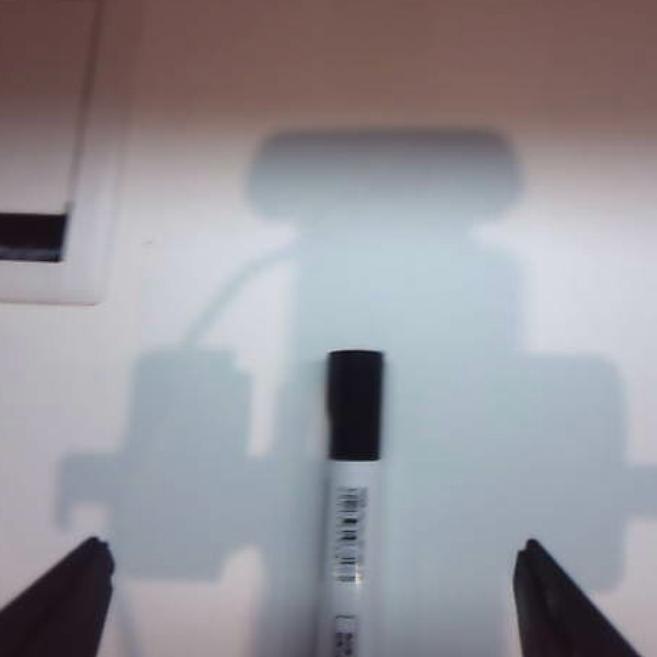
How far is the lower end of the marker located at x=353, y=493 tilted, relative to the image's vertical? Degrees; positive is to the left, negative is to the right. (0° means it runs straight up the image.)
2
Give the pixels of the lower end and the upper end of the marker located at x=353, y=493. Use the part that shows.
x=348, y=656 and x=357, y=350
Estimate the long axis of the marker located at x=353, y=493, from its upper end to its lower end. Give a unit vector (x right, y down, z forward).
[-0.03, 1.00, -0.08]
